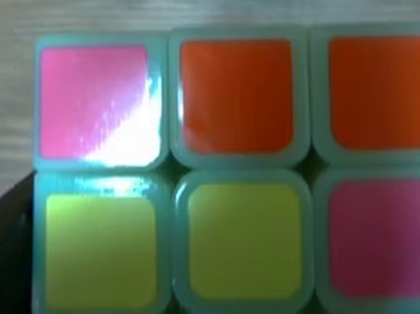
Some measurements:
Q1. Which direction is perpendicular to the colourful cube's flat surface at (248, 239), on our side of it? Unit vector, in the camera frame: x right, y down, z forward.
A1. [-0.08, 0.19, -0.98]

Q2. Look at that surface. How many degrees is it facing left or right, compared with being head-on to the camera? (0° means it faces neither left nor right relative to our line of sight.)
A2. left by 1 deg

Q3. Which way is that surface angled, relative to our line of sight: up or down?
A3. down

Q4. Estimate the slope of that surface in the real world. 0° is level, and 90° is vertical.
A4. 3 deg

